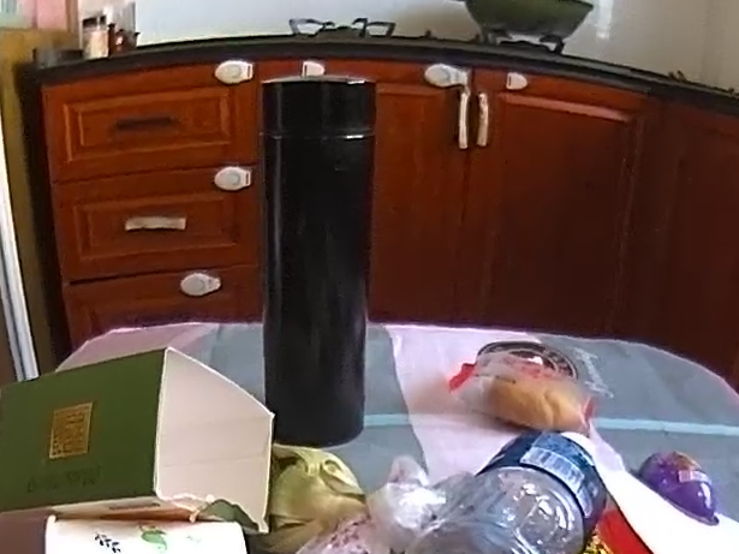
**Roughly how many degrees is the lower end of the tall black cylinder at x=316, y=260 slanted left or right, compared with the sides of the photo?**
0 deg

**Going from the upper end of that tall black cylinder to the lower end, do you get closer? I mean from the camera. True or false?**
false

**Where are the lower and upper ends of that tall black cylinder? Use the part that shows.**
x=316, y=446 and x=317, y=77

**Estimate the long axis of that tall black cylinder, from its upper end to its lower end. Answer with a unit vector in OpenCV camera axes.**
(-0.03, 0.96, 0.28)

